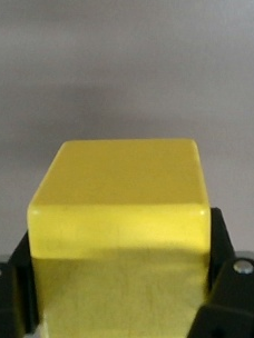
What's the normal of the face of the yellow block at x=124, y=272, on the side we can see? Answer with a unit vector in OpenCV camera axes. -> x=-0.06, y=0.35, z=-0.94
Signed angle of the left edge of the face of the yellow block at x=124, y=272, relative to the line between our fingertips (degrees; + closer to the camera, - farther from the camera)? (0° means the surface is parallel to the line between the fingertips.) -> 0
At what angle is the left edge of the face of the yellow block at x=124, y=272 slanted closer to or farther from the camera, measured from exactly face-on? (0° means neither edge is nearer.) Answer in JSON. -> {"direction": "farther", "degrees": 4}
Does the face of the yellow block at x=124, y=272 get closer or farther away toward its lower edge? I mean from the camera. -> farther away
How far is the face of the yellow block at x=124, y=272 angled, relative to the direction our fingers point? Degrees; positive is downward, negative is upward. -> 1
